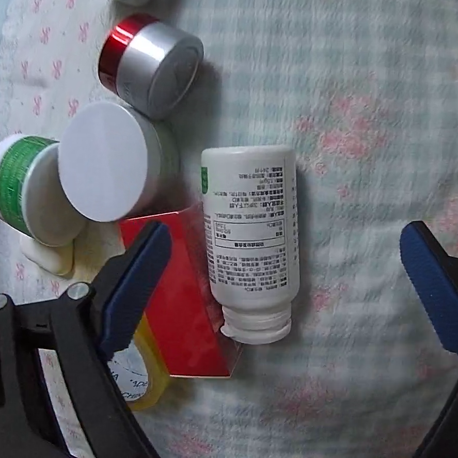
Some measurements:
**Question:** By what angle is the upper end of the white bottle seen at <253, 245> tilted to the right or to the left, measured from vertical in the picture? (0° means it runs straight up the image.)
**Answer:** To the left by 3 deg.

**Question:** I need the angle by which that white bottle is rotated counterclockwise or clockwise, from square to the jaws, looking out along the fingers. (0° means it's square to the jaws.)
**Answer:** Counterclockwise by 2 deg.

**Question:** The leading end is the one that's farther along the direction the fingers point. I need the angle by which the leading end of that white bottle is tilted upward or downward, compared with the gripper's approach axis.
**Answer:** Upward by 75 deg.

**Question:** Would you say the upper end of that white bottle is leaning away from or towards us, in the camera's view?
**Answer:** Towards us.

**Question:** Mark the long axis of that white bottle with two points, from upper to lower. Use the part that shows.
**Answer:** <249, 146> and <260, 344>

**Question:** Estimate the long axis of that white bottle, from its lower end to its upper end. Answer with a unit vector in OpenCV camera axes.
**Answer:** [-0.05, -0.96, -0.26]

